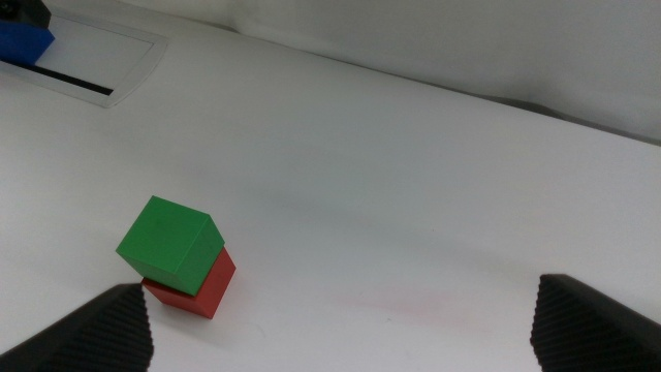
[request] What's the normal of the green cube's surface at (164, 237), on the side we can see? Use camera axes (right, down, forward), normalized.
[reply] [0.01, -0.50, -0.87]
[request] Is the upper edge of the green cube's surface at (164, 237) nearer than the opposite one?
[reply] Nope
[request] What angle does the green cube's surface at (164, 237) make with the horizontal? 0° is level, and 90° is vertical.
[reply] 3 degrees
